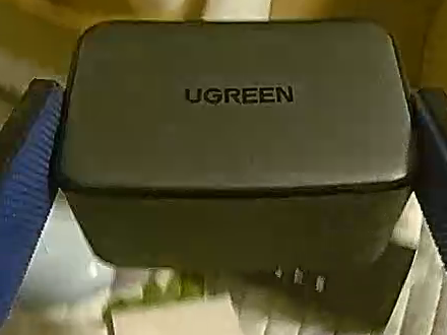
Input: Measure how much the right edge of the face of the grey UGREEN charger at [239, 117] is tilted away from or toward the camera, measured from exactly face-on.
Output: 1 degree toward.
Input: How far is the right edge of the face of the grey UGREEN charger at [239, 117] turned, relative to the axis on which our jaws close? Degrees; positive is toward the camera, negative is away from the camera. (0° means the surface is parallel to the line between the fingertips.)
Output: 1
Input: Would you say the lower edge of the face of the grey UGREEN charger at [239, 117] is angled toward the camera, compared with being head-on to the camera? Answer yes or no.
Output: Yes.
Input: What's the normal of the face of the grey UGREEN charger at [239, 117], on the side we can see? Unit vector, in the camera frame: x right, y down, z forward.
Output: (-0.03, -0.42, -0.91)
